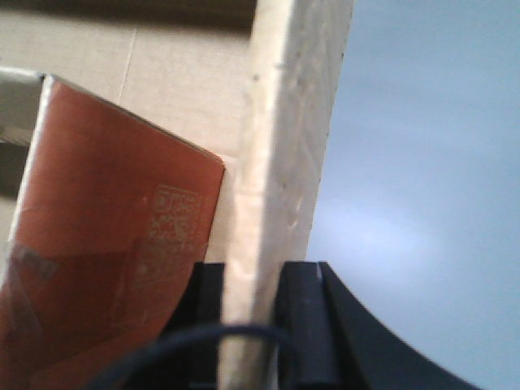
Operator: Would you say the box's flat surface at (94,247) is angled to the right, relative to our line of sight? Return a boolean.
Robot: true
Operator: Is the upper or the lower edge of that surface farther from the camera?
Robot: lower
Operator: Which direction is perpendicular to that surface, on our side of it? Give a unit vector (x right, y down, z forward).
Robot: [0.94, 0.21, -0.27]
